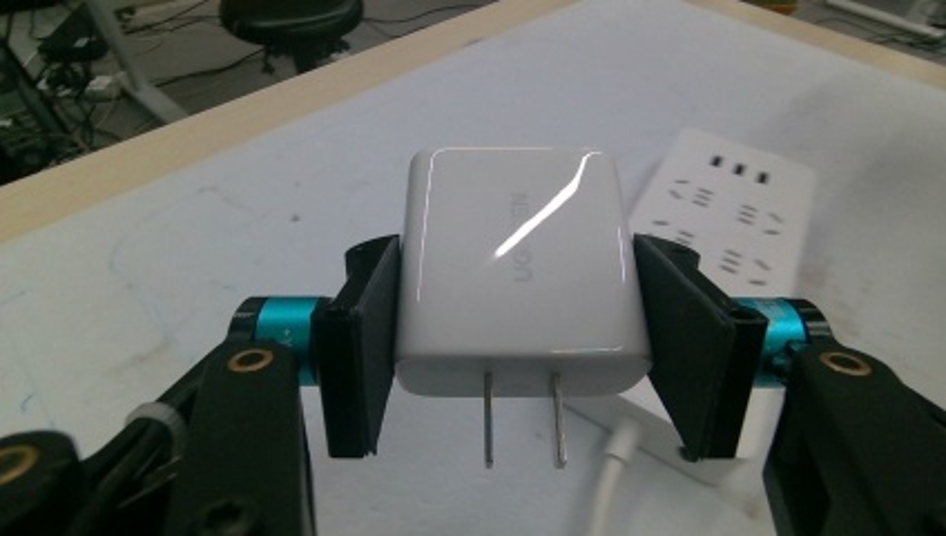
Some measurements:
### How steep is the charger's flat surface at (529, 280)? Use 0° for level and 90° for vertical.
11 degrees

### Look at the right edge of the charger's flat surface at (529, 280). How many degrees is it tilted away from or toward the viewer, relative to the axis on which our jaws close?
0 degrees

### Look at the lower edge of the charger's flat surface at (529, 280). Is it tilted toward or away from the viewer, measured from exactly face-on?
Toward the viewer

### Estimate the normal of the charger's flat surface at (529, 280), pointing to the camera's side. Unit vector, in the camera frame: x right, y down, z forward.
(0.01, -0.50, -0.87)

